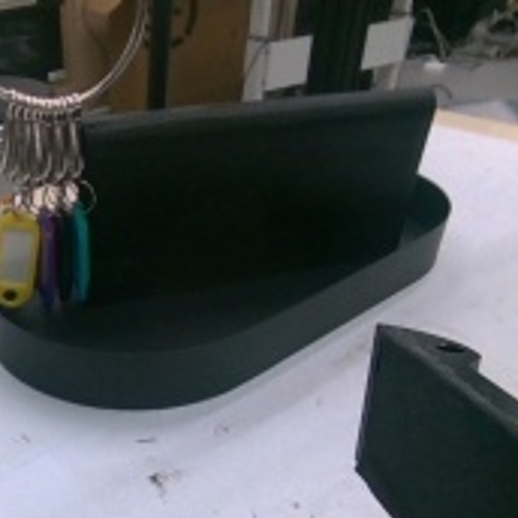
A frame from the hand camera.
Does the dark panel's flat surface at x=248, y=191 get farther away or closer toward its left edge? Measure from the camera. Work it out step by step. Normal (right, down, forward): (0.45, 0.47, -0.76)
Result: Closer
